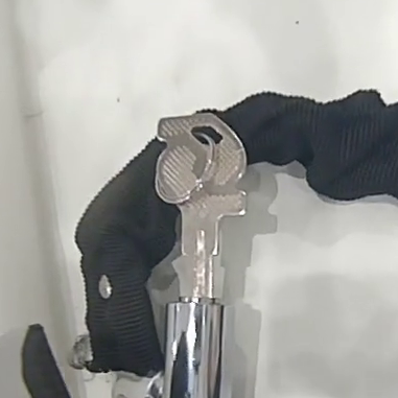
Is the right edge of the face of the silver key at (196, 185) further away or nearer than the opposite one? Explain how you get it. Normal (right, down, forward): (-0.13, -0.35, -0.93)
Result: Nearer
